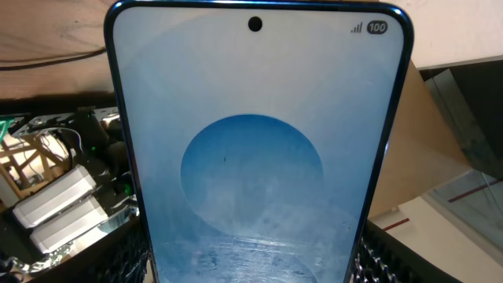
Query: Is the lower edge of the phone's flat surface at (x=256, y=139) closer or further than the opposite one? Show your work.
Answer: Normal (right, down, forward): (-0.05, 0.39, -0.92)
Result: further
